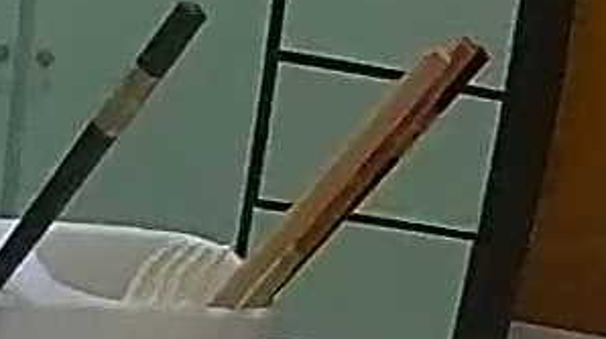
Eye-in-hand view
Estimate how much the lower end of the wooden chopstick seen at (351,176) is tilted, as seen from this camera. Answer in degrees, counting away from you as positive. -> 6
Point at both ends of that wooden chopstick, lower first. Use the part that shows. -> (228,314) and (472,38)
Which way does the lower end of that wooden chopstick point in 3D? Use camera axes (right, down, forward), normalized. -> [-0.66, 0.74, 0.13]
